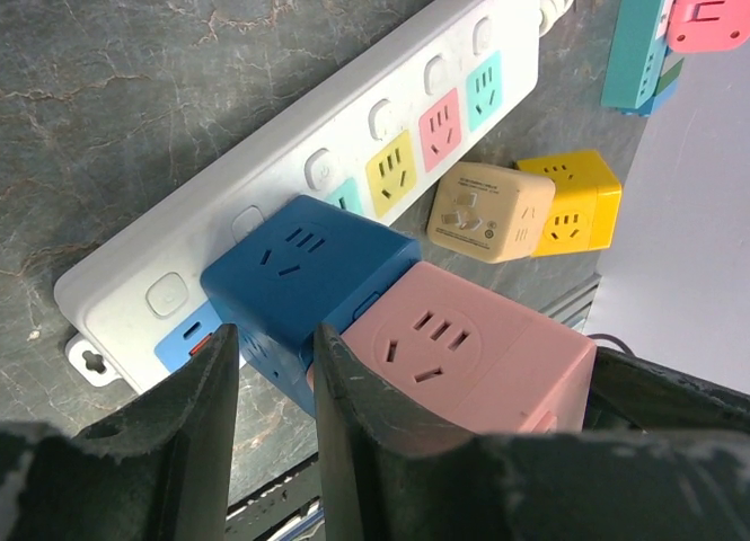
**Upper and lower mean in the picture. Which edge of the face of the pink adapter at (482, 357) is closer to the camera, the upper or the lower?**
Lower.

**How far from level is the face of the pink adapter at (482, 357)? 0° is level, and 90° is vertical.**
88°.

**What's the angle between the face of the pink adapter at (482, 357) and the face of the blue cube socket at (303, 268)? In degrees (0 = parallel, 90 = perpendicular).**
1°.

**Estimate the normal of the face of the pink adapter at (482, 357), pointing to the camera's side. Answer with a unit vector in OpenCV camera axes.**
(-0.18, -0.65, -0.74)

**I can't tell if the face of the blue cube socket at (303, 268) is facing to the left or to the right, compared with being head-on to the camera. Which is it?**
Left.

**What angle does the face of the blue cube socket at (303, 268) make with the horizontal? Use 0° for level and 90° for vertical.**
88°.

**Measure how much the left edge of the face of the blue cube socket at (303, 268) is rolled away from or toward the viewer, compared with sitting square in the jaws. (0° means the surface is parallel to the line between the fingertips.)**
Away by 18°.

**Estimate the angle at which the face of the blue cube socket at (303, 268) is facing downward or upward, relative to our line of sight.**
Up by 43°.

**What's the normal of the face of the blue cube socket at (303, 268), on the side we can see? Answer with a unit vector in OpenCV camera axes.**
(-0.17, -0.65, -0.74)

